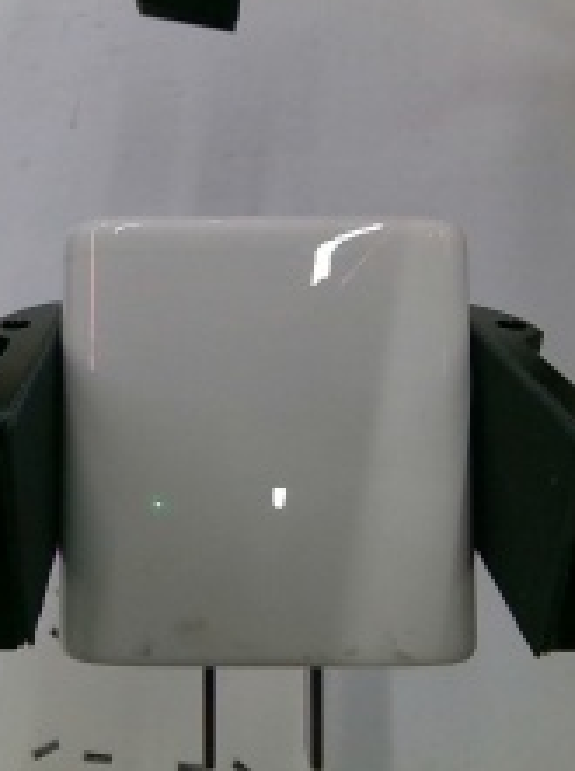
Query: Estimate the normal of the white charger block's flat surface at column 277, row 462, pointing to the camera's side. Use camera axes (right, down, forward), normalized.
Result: (0.11, 0.05, -0.99)
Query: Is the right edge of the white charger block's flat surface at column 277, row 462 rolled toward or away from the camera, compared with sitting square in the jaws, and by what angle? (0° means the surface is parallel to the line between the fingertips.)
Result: Toward by 1°.
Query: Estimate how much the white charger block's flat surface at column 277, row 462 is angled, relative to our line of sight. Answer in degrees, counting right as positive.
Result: 6
